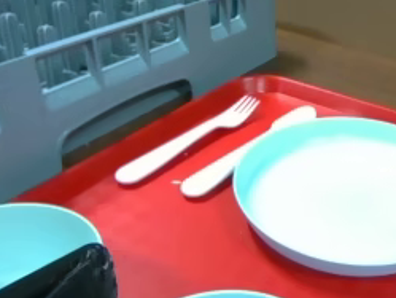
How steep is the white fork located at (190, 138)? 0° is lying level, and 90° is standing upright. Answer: 1°
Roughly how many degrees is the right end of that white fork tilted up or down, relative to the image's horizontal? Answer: 29° up
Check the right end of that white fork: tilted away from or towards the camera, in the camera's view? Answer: away from the camera
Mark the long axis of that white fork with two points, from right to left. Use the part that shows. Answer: (258, 101) and (117, 180)
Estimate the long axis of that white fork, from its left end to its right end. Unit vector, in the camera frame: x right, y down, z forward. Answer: x=0.70, y=-0.42, z=0.57
